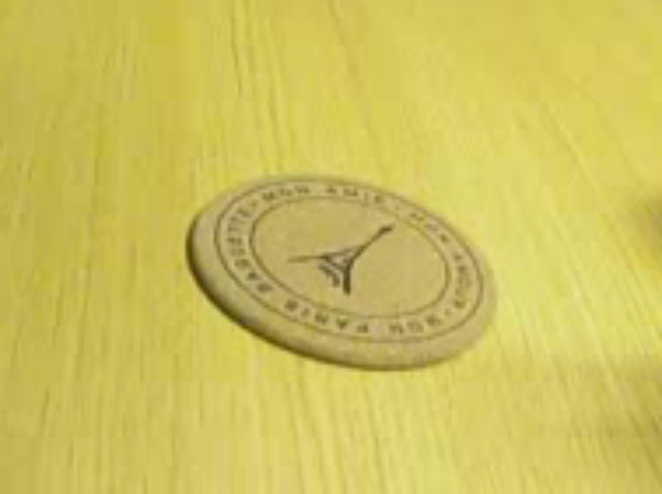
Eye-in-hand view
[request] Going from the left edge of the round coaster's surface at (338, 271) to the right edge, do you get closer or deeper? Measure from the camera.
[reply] deeper
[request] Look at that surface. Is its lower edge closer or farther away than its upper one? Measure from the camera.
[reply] closer
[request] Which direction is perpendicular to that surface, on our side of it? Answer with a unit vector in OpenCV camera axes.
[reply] x=0.22, y=-0.78, z=-0.59
